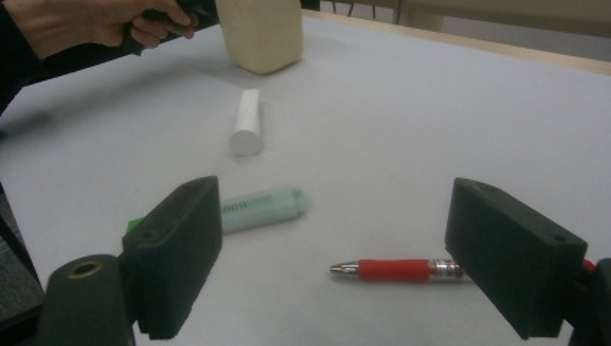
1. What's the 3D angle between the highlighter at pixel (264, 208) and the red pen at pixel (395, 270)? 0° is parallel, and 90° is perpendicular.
17 deg
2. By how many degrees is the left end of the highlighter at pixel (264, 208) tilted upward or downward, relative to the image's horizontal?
12 deg downward
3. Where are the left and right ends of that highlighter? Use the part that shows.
(219, 218) and (306, 199)
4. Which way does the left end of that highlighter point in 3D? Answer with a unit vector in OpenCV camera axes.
x=-0.97, y=0.20, z=-0.12
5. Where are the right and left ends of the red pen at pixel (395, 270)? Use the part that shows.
(466, 271) and (330, 269)
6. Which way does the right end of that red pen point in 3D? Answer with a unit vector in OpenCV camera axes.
x=0.99, y=-0.02, z=-0.11
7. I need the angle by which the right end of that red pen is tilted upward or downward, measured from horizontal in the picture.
1 deg downward
